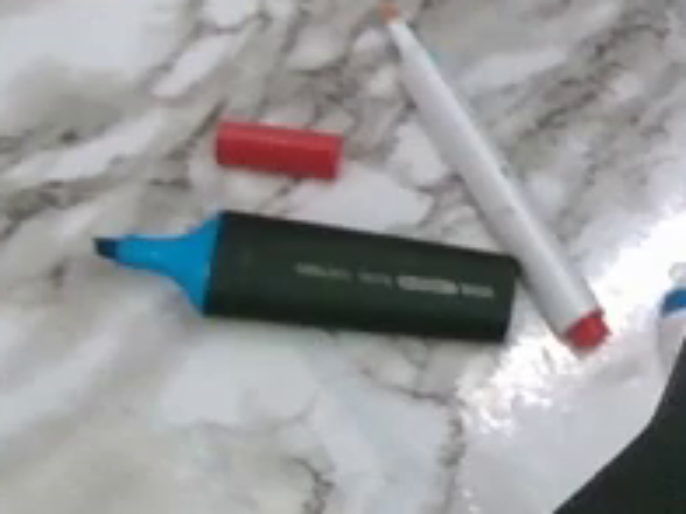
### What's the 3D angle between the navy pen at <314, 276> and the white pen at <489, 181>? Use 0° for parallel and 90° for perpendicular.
52°.

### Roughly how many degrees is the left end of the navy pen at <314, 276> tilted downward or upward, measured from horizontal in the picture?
8° up.

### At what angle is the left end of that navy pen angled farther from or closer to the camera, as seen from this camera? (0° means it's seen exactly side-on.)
3° farther.

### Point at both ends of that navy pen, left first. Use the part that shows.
<95, 245> and <512, 304>

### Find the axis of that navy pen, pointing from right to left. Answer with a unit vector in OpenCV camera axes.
(-0.99, -0.16, 0.03)

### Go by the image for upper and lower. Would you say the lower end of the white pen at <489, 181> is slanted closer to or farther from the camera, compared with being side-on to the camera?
Closer.

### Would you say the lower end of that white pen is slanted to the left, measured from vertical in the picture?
No.

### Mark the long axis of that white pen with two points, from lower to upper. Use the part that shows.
<595, 347> and <379, 9>

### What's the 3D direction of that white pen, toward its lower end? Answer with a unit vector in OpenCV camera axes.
(0.48, 0.83, -0.29)

